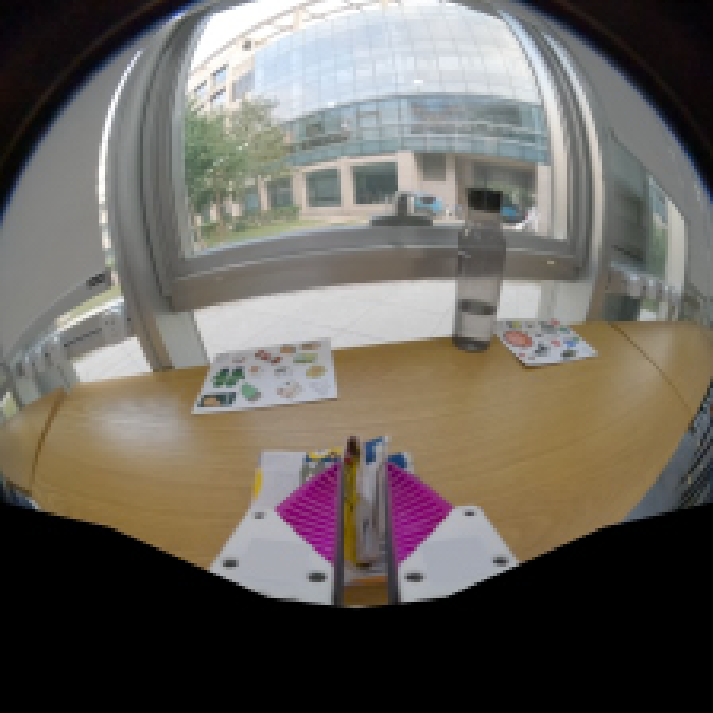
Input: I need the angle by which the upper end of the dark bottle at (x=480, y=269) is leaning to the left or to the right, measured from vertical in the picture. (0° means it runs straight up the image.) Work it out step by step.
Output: Ends: upper (x=483, y=189); lower (x=469, y=351)
Result: right by 5°
